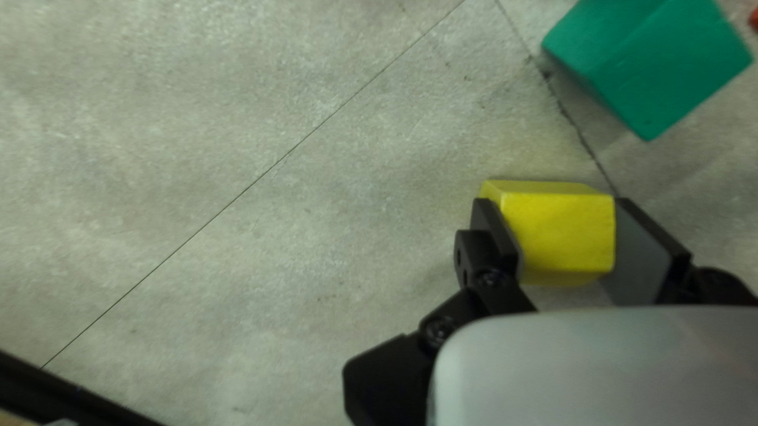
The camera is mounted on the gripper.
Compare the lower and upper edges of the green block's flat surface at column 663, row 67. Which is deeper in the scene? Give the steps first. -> Normal (right, down, forward): [-0.01, 0.57, -0.82]
Result: Lower
